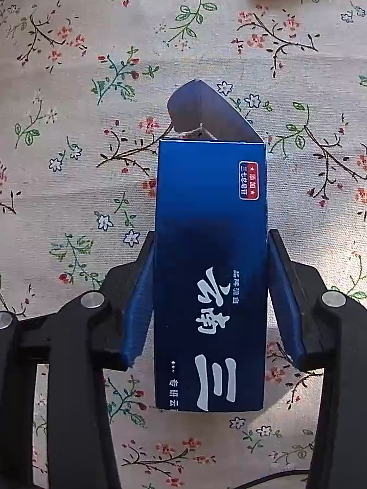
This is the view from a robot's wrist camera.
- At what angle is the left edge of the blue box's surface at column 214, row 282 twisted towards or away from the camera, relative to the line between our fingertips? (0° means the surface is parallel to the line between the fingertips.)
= 1° towards
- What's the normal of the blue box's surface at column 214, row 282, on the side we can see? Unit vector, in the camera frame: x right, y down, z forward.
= [-0.06, -0.02, -1.00]
